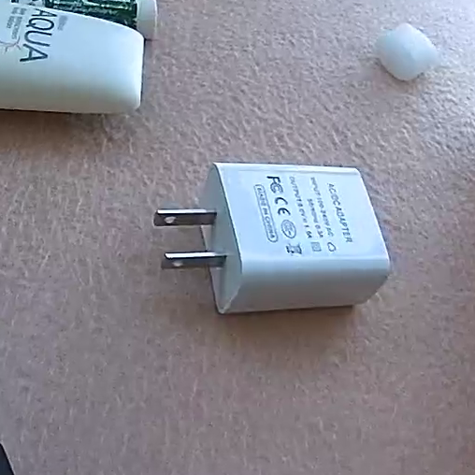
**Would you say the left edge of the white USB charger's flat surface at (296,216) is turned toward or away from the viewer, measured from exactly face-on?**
toward

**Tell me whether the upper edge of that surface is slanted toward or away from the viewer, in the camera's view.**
away

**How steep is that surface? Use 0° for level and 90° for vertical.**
1 degree

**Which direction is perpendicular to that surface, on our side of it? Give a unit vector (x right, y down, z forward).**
x=0.30, y=-0.51, z=-0.81

